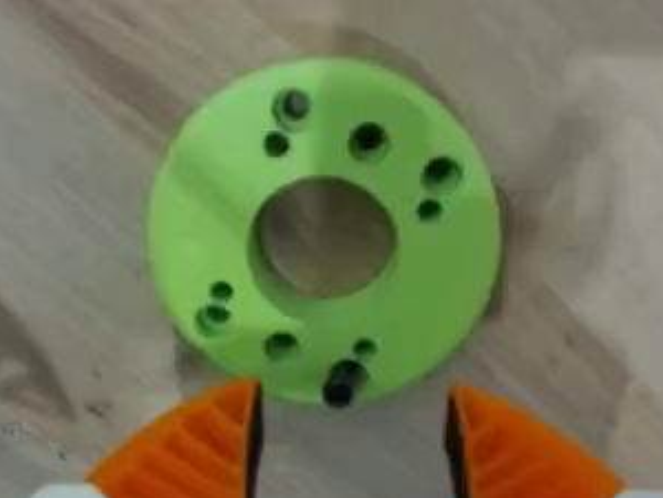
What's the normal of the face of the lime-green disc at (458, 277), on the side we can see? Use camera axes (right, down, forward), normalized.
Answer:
(-0.02, 0.31, -0.95)
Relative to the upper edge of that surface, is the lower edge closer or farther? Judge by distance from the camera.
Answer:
farther
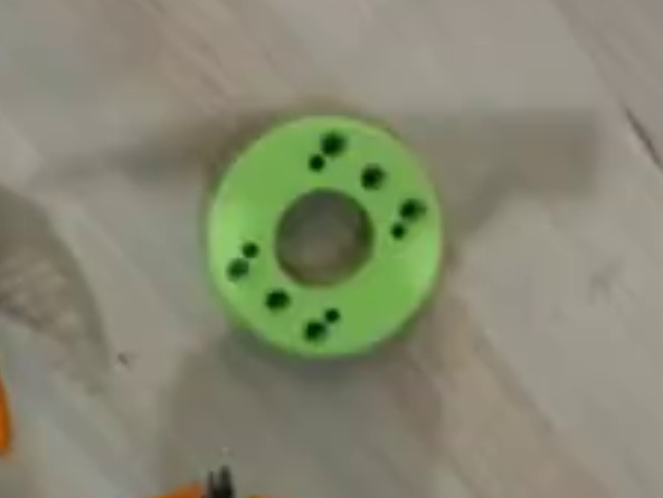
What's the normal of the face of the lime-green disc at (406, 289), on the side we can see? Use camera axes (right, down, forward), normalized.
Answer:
(0.11, 0.10, -0.99)
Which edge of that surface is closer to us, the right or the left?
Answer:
the left edge
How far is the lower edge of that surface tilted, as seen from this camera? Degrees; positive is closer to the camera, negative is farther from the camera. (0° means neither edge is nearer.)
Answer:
-8
